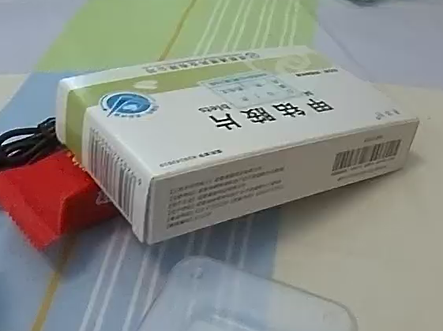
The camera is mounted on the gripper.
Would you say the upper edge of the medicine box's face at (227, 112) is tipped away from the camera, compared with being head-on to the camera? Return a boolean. true
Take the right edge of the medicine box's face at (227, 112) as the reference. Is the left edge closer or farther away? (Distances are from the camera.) closer
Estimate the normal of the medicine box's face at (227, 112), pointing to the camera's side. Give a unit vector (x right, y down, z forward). (0.15, -0.82, -0.55)
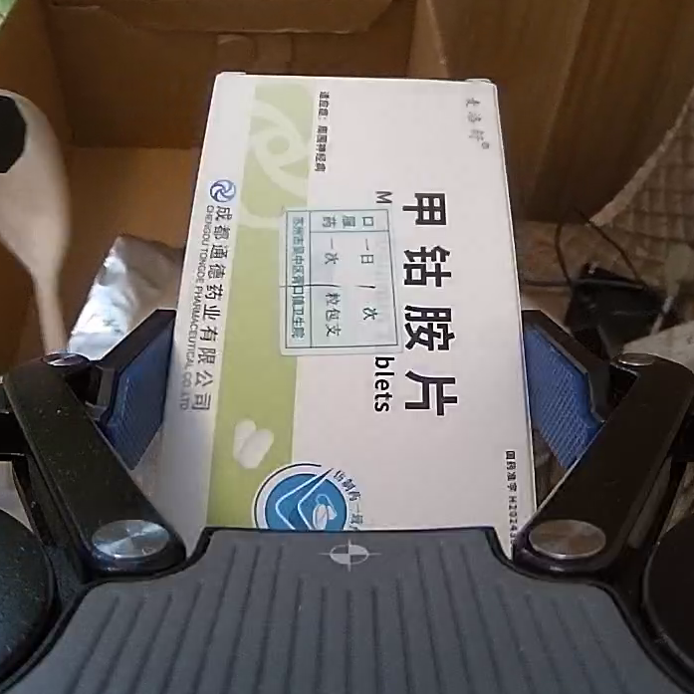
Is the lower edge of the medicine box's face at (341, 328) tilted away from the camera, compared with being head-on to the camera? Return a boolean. false
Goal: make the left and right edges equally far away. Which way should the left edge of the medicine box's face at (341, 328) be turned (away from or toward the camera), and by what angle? turn it away from the camera by 1 deg
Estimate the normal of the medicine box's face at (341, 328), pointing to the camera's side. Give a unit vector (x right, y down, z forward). (0.02, -0.35, -0.94)
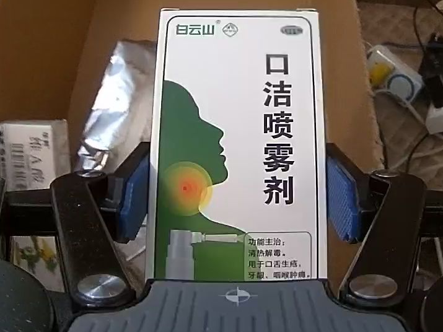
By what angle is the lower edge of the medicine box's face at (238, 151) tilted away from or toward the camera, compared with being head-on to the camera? toward by 10 deg
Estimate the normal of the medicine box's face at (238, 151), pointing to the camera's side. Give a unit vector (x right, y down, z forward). (-0.03, -0.14, -0.99)
